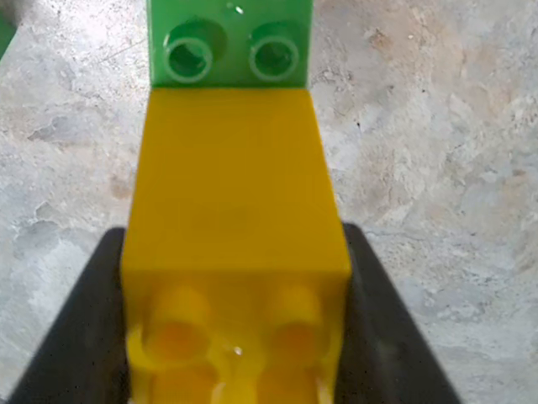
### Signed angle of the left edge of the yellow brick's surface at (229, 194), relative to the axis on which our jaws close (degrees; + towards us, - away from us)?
1

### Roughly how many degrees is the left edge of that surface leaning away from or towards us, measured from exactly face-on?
towards by 2 degrees

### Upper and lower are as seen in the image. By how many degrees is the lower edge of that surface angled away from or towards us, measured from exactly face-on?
towards by 45 degrees

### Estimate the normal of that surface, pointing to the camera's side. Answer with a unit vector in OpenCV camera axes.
x=0.06, y=-0.70, z=-0.71

